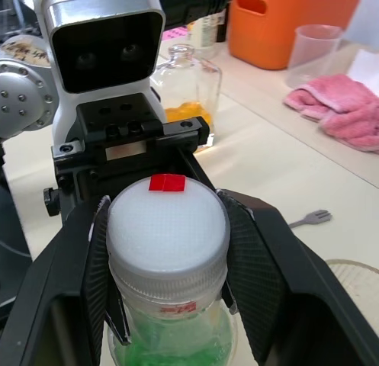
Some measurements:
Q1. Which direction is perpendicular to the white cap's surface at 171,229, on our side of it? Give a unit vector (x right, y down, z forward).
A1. (0.03, -0.68, -0.73)

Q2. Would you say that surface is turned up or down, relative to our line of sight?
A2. Up.

